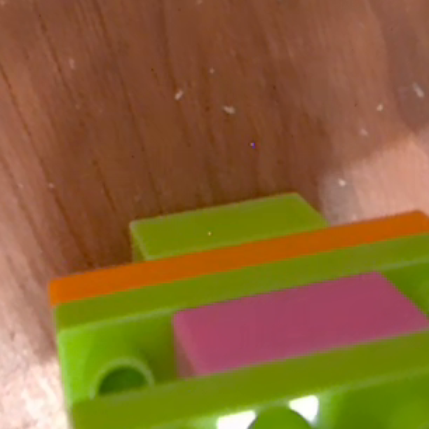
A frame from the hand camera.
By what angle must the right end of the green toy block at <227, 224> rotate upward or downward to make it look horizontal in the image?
Turn it 10 degrees downward.
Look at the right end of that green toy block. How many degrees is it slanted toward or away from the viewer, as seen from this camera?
12 degrees away from the viewer.
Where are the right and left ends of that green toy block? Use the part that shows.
<323, 207> and <131, 241>
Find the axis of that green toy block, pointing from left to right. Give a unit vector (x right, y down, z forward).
(0.97, -0.16, 0.20)
